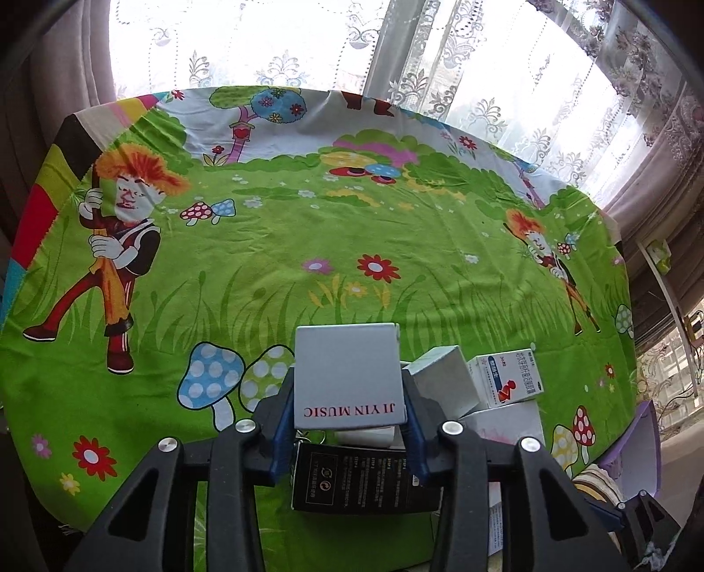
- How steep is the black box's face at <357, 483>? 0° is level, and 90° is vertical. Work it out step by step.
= Normal (right, down, forward): [0.24, -0.54, -0.80]
Up: [0.22, -0.59, -0.78]
Result: 3 degrees.
